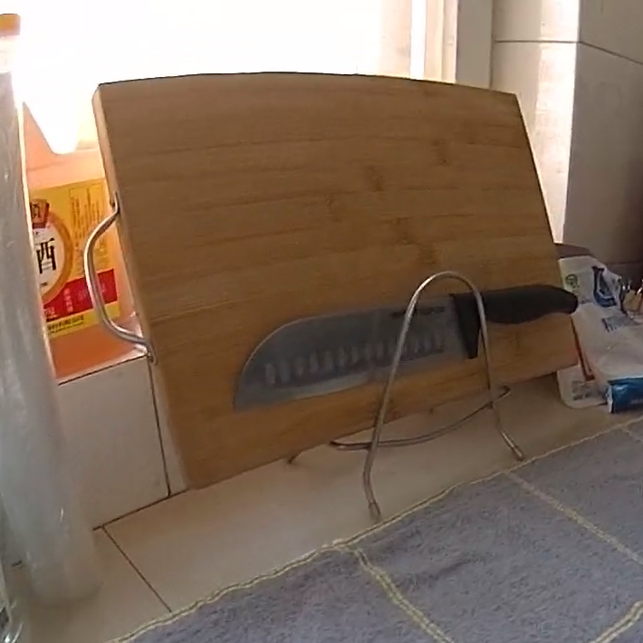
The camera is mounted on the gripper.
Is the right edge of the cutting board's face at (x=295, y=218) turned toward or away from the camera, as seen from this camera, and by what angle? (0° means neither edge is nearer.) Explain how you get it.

Normal (right, down, forward): [0.53, -0.17, -0.83]
Result: Away by 31°

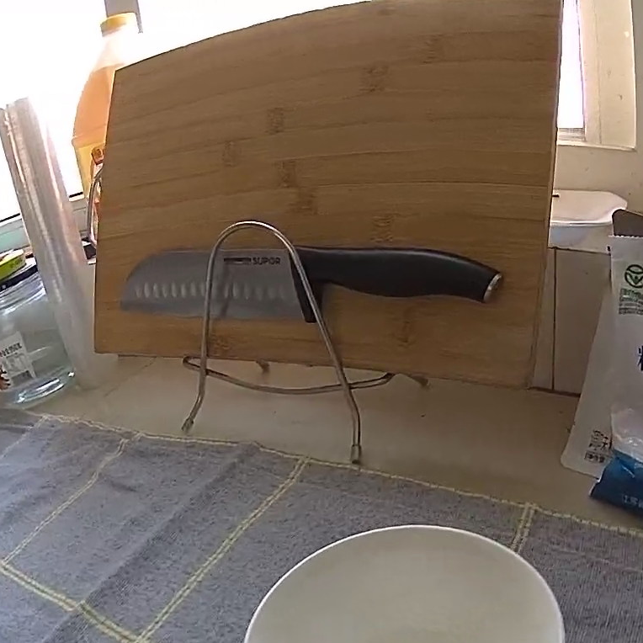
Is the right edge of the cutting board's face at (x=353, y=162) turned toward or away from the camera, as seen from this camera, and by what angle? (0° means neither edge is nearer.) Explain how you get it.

Normal (right, down, forward): [-0.52, -0.01, -0.85]
Result: Toward by 30°

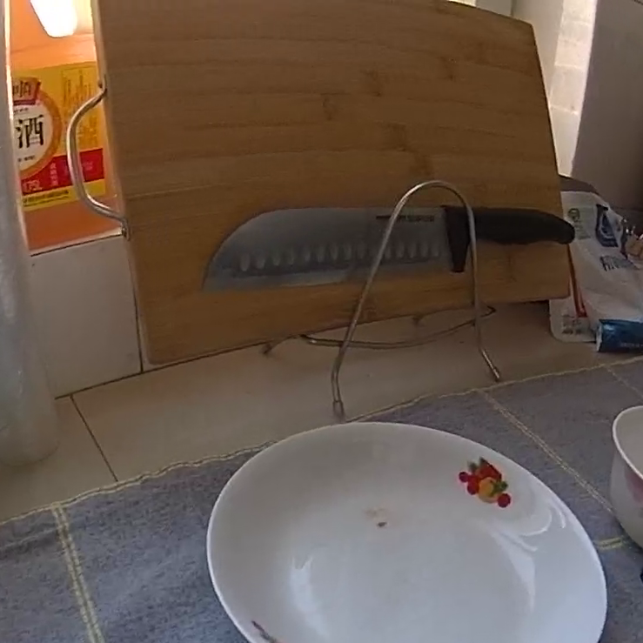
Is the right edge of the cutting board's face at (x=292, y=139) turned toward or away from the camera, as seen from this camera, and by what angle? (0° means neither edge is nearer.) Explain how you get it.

Normal (right, down, forward): [0.51, 0.00, -0.86]
Result: Away by 29°

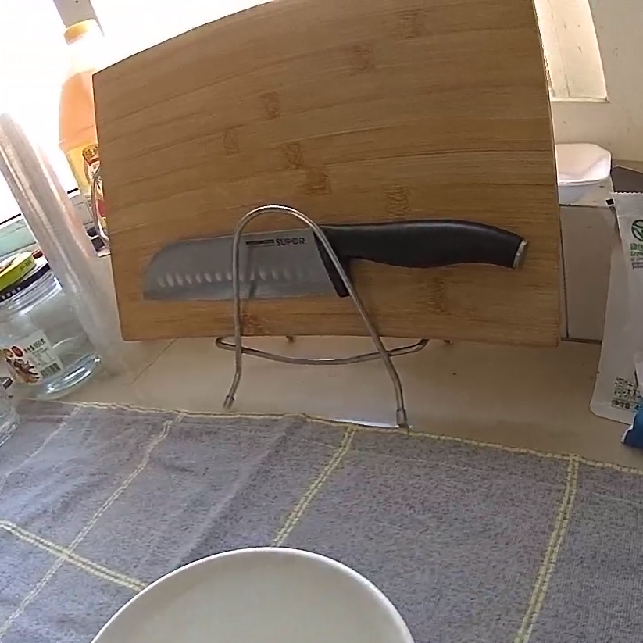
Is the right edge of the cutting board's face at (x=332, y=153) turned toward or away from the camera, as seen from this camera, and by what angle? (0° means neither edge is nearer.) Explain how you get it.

Normal (right, down, forward): [-0.48, 0.13, -0.87]
Result: Toward by 28°

